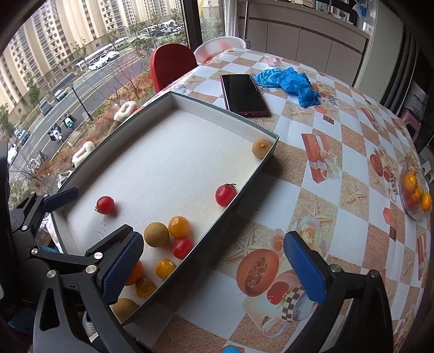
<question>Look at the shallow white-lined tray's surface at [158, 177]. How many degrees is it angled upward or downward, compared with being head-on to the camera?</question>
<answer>upward by 33 degrees</answer>
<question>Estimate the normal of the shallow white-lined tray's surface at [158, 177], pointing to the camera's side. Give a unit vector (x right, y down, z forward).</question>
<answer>[-0.03, -0.52, -0.85]</answer>
